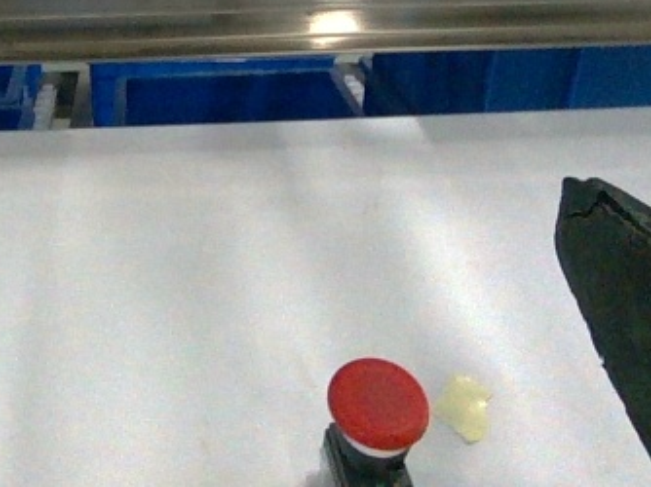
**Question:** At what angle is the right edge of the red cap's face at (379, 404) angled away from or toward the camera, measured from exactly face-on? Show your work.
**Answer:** Normal (right, down, forward): (0.03, -0.68, -0.74)
Result: away from the camera by 5 degrees

